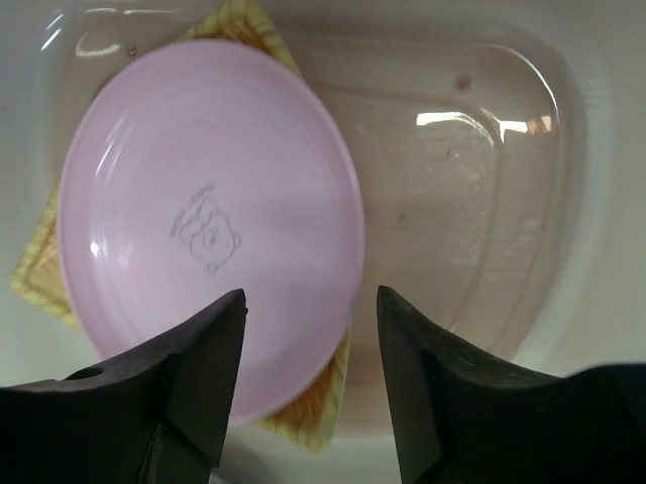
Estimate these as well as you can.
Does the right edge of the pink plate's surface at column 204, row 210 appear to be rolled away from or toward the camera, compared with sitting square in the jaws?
toward
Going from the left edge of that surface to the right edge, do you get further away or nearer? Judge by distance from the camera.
nearer
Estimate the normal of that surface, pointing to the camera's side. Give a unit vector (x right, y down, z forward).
(-0.26, 0.17, -0.95)
